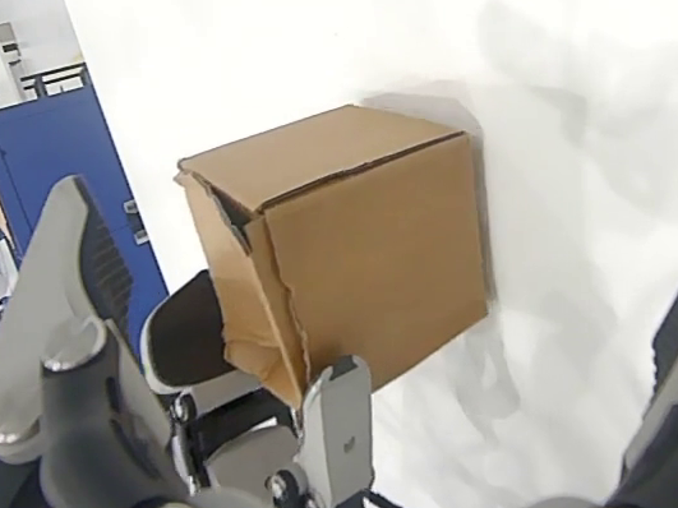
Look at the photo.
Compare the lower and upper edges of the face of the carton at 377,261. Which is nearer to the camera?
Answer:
the upper edge
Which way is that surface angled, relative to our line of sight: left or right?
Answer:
right
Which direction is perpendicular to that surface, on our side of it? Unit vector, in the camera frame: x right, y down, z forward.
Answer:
[0.52, 0.33, -0.79]
